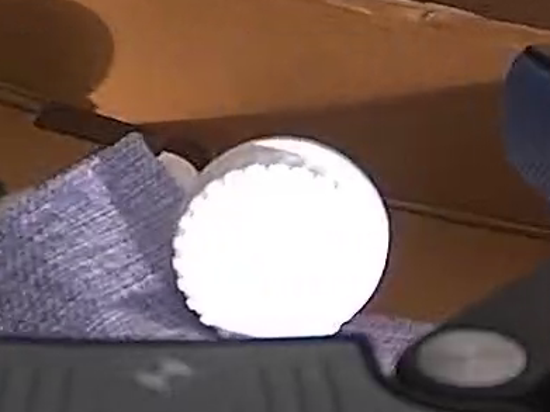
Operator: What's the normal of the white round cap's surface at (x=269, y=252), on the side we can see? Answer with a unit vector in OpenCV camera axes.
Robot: x=0.00, y=0.18, z=-0.98
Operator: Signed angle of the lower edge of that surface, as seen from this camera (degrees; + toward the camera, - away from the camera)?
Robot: -13
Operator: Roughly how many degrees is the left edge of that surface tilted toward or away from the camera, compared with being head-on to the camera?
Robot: 0 degrees.
